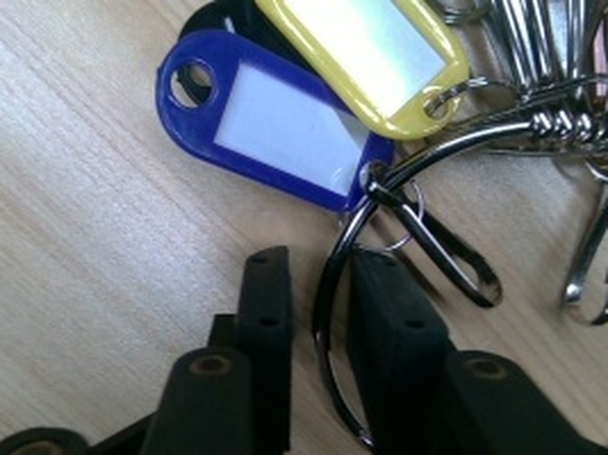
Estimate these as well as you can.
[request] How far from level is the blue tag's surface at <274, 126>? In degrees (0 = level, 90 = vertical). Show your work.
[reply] Normal (right, down, forward): [0.06, 0.17, -0.98]
Up: [0.04, 0.17, -0.98]
Result: 1 deg
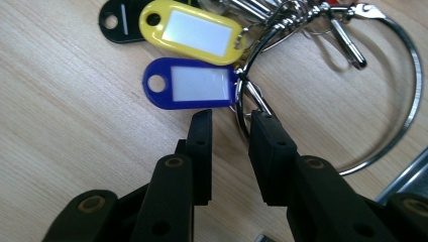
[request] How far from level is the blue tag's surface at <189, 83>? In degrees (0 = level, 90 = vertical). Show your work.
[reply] Normal (right, down, forward): [0.12, 0.10, -0.99]
Up: [0.02, 0.18, -0.98]
Result: 7 deg
